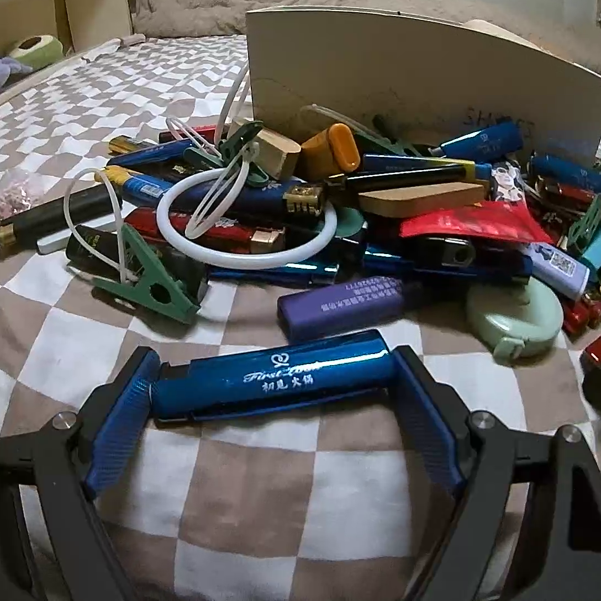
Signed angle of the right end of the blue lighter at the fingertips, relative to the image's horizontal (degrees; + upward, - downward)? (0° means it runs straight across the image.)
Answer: 10
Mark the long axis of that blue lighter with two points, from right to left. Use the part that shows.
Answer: (392, 354) and (149, 397)
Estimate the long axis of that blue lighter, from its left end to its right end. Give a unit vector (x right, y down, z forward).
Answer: x=0.98, y=-0.18, z=0.13
